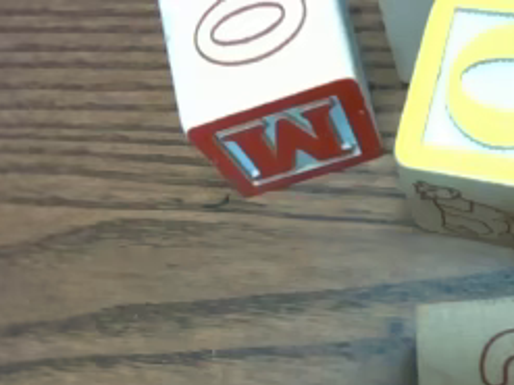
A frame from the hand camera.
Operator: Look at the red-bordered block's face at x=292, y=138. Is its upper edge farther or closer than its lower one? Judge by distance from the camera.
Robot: closer
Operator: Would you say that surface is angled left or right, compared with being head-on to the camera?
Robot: right
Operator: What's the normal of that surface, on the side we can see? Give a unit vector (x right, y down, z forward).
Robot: x=0.17, y=0.88, z=-0.45
